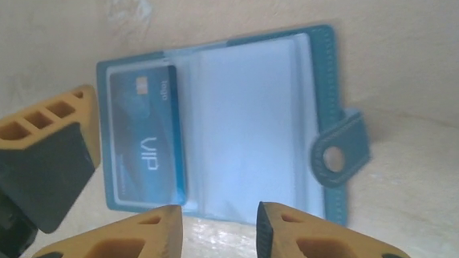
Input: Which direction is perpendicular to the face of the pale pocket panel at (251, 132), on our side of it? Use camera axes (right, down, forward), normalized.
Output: (-0.42, 0.08, -0.90)
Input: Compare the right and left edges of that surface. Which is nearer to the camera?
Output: The right edge.
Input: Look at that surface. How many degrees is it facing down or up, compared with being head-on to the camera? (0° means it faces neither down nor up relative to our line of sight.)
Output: Down by 5°.
